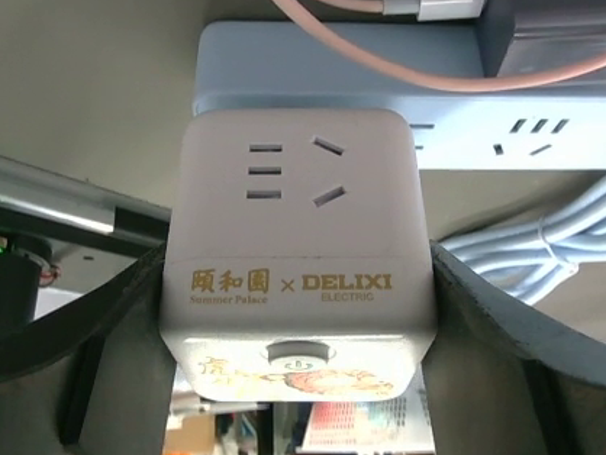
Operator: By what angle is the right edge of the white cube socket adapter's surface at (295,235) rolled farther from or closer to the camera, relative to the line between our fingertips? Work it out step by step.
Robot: Normal (right, down, forward): [0.01, -0.42, -0.91]
Line between the fingertips: [1.00, 0.00, -0.01]
Result: 1 deg farther from the camera.
